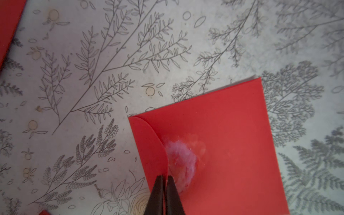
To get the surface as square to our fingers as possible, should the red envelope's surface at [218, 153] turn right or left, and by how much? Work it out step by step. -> Normal (right, down, forward): [0.01, 0.07, -1.00]
Fingers: [-0.03, -0.42, 0.90]
Result: turn it right by 2°
